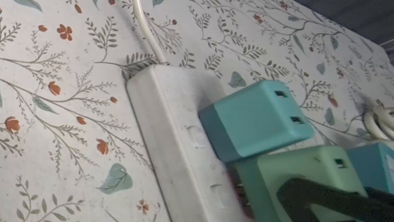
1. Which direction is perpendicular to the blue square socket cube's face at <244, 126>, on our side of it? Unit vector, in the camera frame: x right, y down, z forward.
[-0.55, -0.02, -0.84]
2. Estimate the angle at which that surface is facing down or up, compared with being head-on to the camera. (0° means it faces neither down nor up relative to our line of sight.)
0 degrees
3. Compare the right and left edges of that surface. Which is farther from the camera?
the left edge
